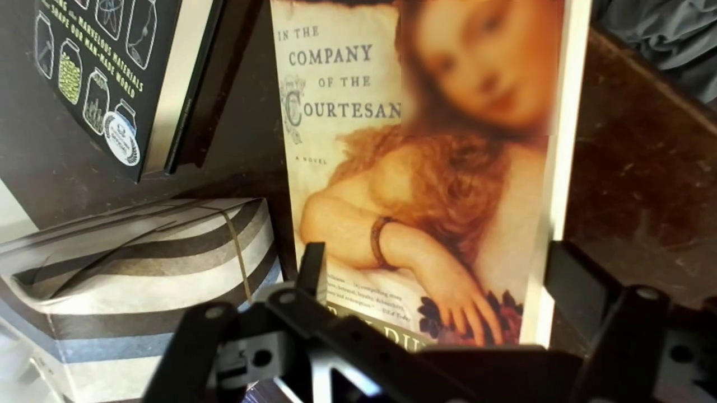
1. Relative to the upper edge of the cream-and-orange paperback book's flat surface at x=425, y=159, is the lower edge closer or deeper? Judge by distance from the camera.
Deeper.
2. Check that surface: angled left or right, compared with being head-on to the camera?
Left.
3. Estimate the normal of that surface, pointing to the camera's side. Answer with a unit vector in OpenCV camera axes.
[-0.56, 0.24, -0.79]
